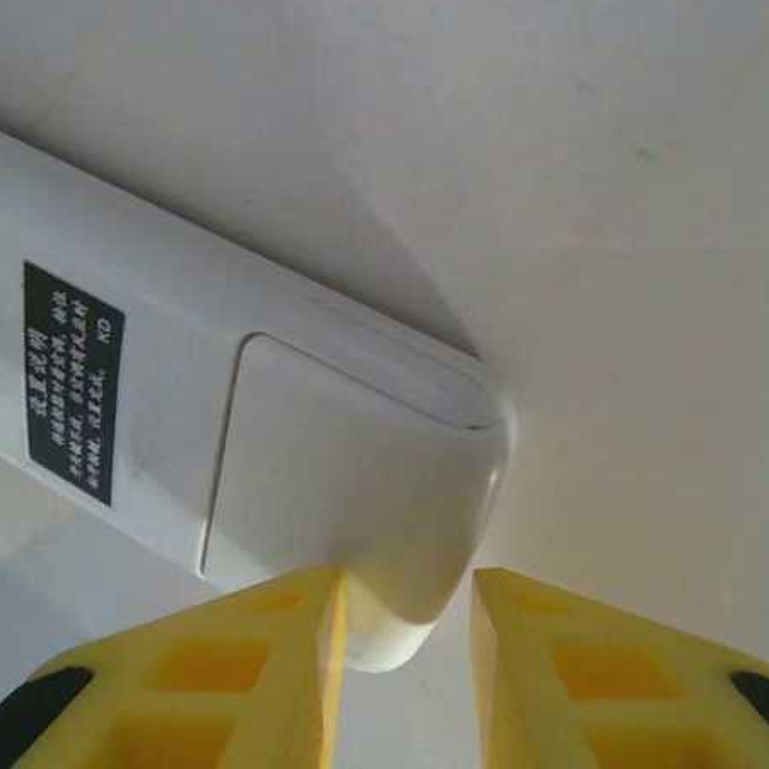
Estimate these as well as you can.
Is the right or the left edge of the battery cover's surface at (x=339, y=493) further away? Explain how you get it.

Normal (right, down, forward): [-0.37, 0.41, -0.83]
Result: The left edge

